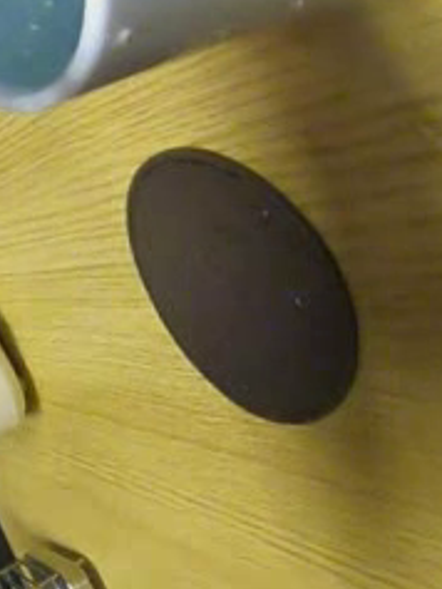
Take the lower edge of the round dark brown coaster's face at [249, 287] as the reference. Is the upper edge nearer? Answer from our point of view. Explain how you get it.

Normal (right, down, forward): [-0.65, 0.47, -0.60]
Result: Yes.

